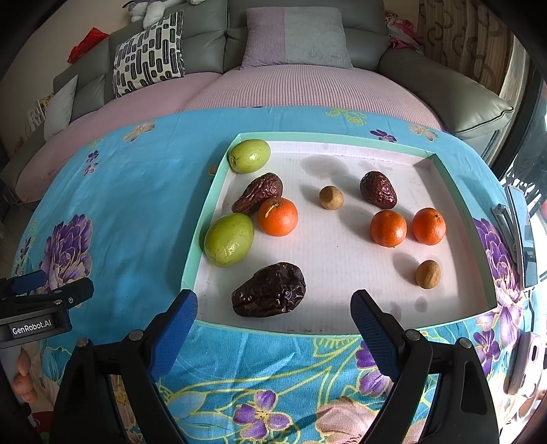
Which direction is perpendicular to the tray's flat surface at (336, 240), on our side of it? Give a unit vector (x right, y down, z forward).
[-0.05, -0.58, -0.81]
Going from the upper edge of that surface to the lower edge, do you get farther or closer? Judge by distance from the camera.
Closer.
